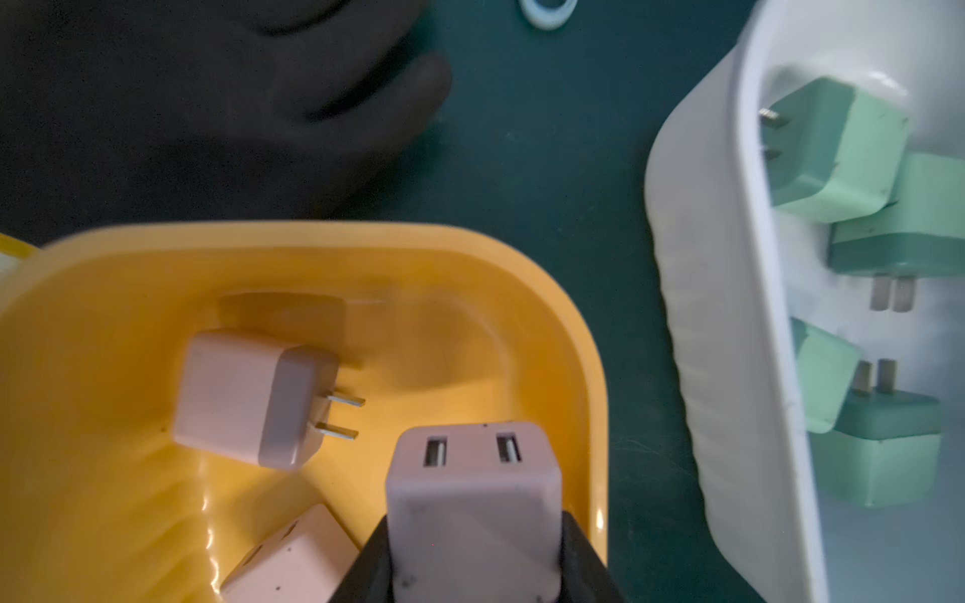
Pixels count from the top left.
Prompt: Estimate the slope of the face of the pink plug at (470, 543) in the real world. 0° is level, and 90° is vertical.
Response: 5°

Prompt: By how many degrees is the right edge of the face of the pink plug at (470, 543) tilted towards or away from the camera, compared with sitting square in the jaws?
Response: Away by 2°

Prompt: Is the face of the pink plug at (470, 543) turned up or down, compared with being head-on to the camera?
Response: Down

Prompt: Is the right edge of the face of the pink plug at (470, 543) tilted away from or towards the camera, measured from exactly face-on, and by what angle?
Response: Away by 2°

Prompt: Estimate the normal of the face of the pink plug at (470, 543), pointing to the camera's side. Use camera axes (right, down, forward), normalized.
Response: x=0.06, y=0.09, z=-0.99

